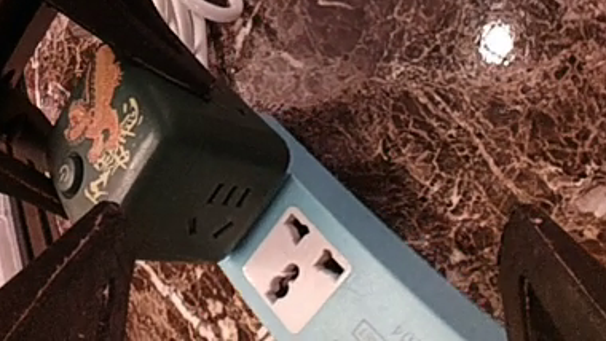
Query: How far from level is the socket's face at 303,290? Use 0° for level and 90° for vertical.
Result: 7 degrees
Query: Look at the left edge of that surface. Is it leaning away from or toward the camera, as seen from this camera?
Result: away
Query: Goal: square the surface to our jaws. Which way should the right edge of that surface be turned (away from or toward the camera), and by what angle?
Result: turn it away from the camera by 32 degrees
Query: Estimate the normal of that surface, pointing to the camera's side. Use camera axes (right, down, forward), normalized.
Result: [-0.56, -0.07, -0.83]
